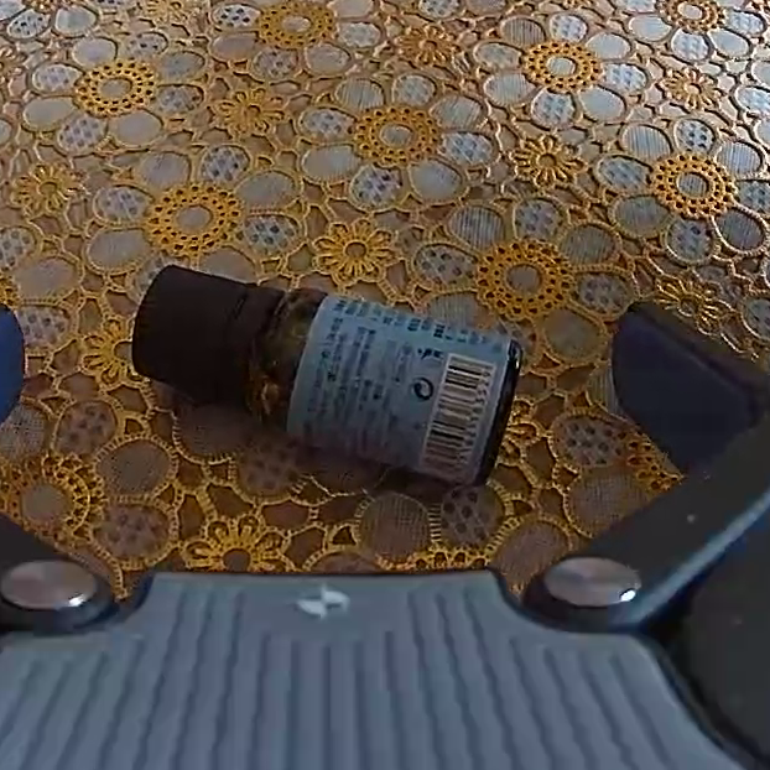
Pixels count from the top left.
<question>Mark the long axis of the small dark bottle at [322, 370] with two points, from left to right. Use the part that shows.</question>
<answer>[140, 306] and [505, 426]</answer>
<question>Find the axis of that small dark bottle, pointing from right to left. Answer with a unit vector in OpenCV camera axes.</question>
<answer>x=-0.94, y=-0.30, z=0.13</answer>
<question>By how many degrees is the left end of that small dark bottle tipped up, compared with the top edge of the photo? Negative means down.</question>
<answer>18</answer>
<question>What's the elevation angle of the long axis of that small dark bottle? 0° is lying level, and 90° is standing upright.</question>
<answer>1°</answer>
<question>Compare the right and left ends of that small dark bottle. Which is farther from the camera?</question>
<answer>the left end</answer>
